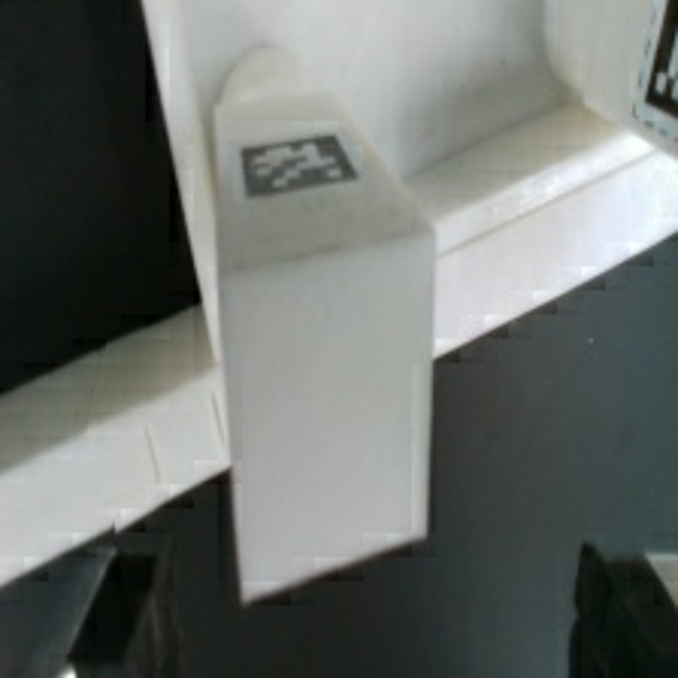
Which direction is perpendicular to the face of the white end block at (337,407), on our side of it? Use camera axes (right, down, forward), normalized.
x=0.24, y=0.38, z=-0.89
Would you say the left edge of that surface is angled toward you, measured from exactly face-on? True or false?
True.
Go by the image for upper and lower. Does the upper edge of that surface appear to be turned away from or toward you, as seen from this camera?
Toward.
